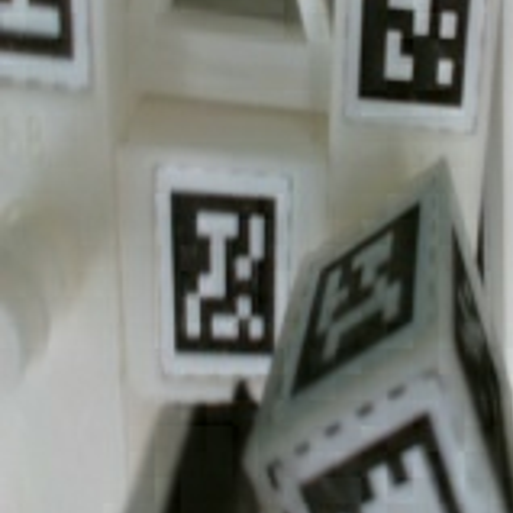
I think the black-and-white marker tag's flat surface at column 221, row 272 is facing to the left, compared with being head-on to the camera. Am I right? Yes
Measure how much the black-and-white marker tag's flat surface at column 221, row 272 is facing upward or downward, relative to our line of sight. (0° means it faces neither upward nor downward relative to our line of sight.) 28° down
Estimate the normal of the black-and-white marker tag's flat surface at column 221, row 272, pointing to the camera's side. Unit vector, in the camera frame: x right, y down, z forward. (-0.13, 0.45, -0.89)
